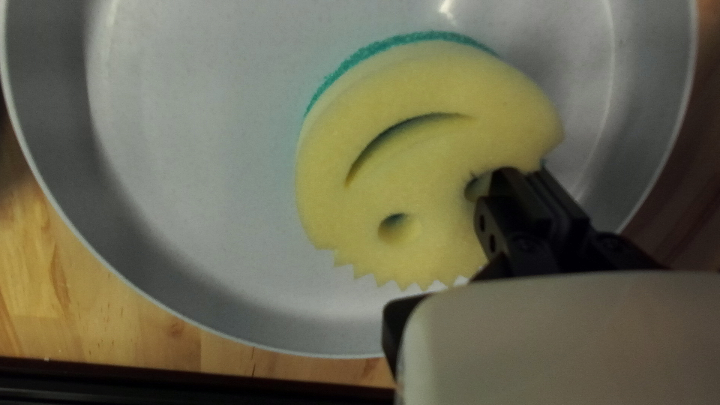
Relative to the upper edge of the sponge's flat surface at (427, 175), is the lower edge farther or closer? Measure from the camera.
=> farther
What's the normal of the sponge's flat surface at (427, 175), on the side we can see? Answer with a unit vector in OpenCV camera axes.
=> x=0.04, y=0.53, z=-0.85
